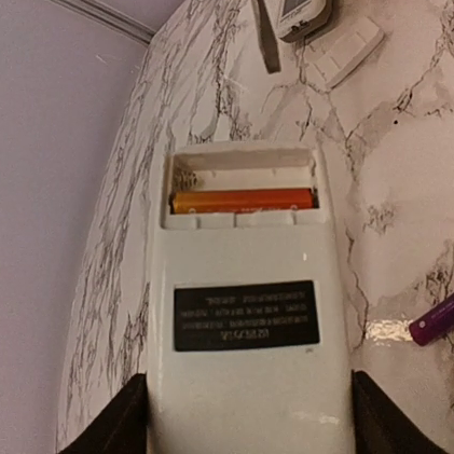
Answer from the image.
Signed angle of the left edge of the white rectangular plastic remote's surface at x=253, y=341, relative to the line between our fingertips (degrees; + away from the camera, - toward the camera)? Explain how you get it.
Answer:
Normal (right, down, forward): [-0.08, -0.42, -0.90]
Line between the fingertips: [1.00, -0.02, -0.07]
Result: 0
